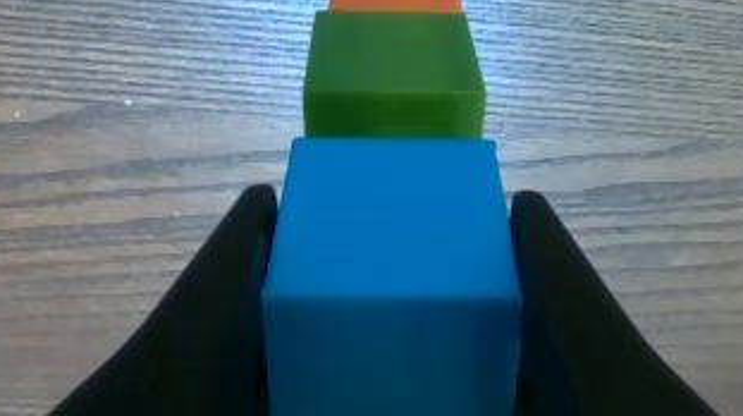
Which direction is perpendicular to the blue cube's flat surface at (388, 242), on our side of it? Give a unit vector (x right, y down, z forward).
[0.00, -0.71, -0.70]
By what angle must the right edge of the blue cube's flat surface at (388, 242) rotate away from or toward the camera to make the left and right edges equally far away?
Turn it 1° toward the camera
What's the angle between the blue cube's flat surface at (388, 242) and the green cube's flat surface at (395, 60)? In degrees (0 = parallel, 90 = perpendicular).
4°
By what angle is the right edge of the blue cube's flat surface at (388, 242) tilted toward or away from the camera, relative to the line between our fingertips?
1° toward
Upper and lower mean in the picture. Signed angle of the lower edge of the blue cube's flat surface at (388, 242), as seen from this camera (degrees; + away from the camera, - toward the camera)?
-43
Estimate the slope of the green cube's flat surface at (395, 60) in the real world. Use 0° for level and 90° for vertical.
86°
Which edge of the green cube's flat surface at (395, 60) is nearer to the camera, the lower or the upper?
Lower
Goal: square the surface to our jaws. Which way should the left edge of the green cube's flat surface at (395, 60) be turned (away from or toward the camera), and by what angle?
0°
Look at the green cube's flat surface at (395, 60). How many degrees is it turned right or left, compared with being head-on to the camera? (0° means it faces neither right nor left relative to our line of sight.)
2° right
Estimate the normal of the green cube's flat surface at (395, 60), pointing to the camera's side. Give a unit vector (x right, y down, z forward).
[0.00, -0.75, -0.66]
